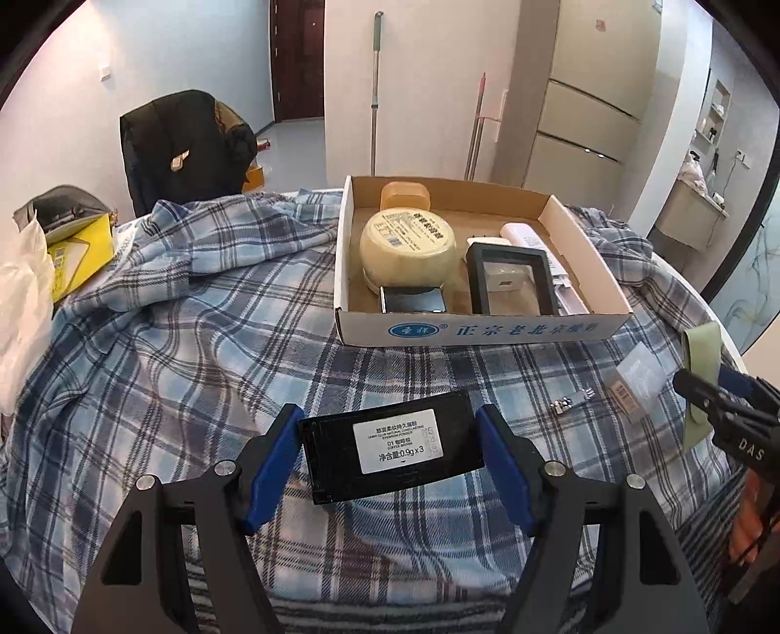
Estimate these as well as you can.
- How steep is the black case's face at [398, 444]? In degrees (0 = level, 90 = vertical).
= 16 deg.
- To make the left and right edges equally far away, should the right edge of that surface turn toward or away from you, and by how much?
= Turn it 5 deg toward me.
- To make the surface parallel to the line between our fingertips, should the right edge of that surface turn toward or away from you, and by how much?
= Turn it 3 deg toward me.
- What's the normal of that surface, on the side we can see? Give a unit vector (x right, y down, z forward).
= [0.07, -0.42, -0.91]
